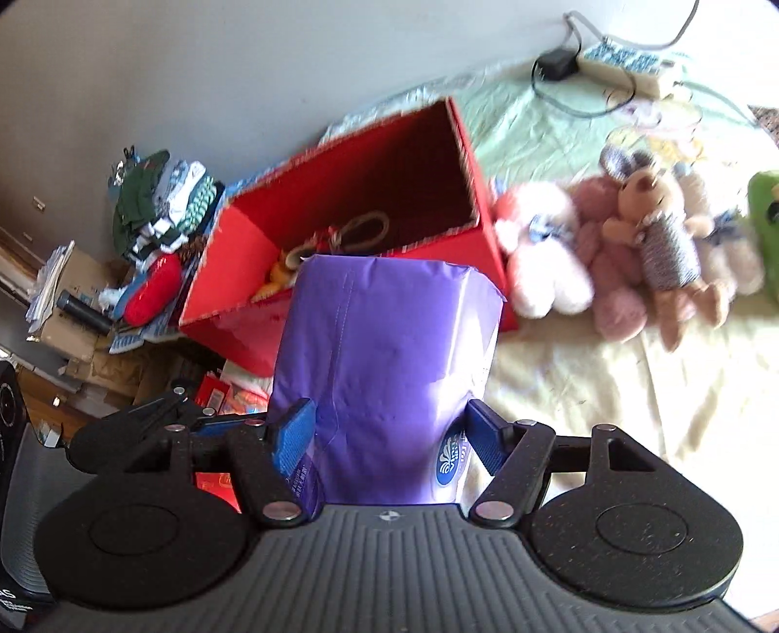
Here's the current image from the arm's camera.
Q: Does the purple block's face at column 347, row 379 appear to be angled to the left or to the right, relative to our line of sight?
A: to the left
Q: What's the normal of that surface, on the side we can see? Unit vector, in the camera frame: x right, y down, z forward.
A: x=-0.31, y=-0.12, z=-0.94
